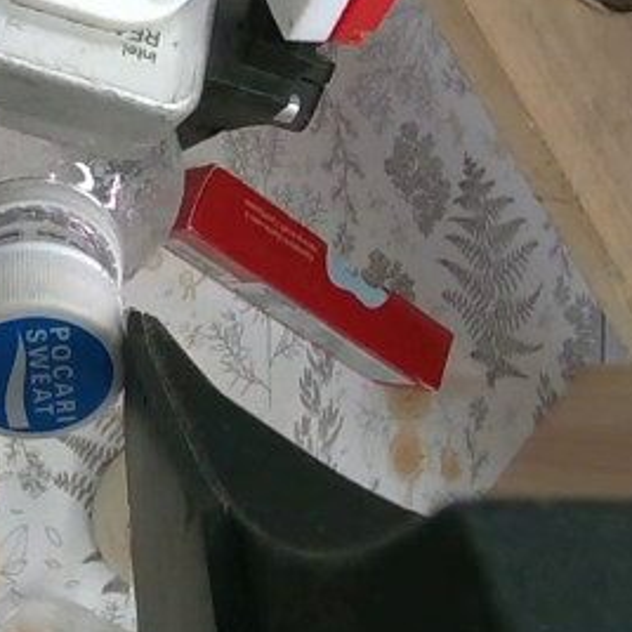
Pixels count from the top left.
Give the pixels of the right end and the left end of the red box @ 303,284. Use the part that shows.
441,384 and 175,192
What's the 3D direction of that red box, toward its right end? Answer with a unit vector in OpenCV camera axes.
[0.68, 0.49, 0.55]
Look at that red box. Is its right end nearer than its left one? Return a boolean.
False
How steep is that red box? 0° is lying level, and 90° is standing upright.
0°
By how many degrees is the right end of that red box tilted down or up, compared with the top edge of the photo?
36° down
